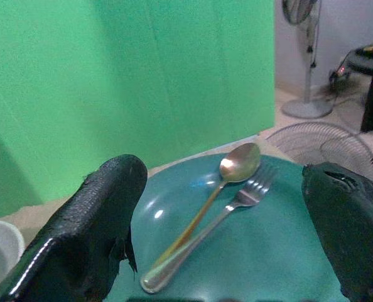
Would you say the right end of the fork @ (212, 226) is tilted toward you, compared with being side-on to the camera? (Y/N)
N

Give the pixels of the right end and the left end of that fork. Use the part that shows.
(275, 168) and (143, 289)

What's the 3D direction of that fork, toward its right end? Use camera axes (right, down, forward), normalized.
(0.75, -0.50, 0.43)

